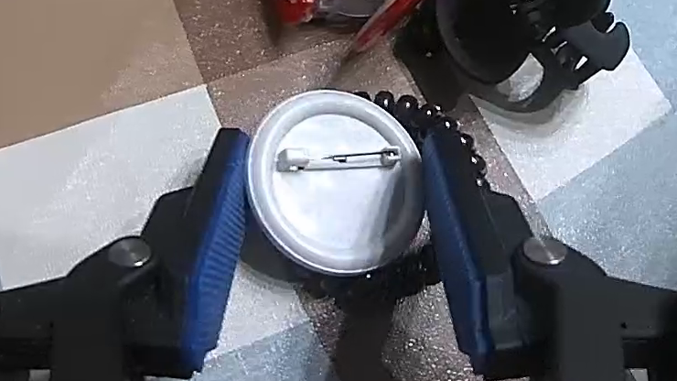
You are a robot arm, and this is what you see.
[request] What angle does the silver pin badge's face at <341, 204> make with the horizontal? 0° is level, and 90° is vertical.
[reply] 14°
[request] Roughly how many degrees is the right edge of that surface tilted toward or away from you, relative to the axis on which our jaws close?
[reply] 8° away
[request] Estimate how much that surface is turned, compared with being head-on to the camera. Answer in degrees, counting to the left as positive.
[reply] -9
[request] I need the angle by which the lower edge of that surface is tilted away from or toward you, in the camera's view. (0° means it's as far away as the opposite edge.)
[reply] 1° toward
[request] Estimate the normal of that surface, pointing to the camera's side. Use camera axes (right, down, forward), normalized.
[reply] (0.15, -0.05, -0.99)
